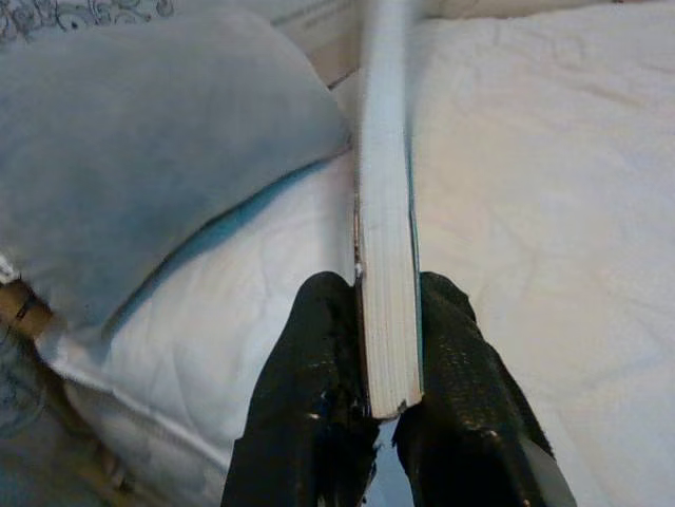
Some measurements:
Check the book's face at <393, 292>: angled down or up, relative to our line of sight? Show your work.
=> Normal (right, down, forward): (-0.02, -0.38, -0.92)
Result: up
